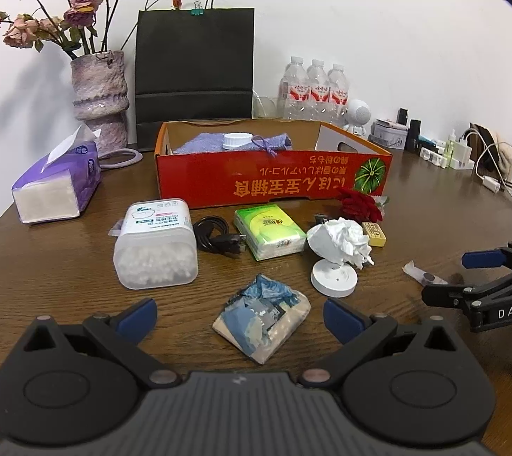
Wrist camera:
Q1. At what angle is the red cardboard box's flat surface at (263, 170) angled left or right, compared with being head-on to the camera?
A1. 19 deg right.

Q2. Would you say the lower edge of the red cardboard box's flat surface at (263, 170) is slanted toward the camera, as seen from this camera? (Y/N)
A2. N

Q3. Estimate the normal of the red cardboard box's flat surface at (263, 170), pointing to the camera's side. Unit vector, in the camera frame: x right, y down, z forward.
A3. (0.27, 0.58, -0.77)

